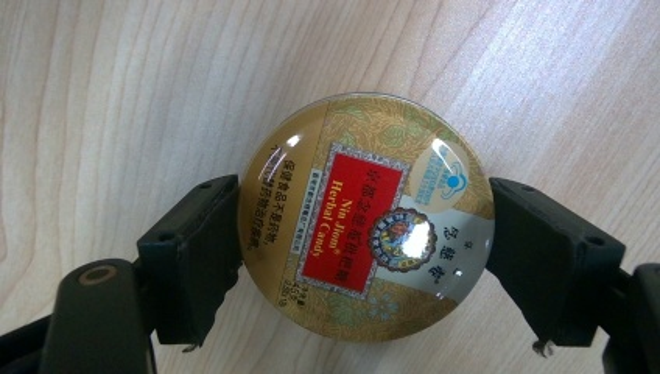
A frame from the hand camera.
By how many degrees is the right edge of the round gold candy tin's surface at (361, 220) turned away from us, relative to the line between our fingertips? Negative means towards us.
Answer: -5
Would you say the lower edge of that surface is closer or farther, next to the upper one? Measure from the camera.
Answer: Farther
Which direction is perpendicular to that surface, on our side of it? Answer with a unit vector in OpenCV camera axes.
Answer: (-0.08, 0.20, -0.98)
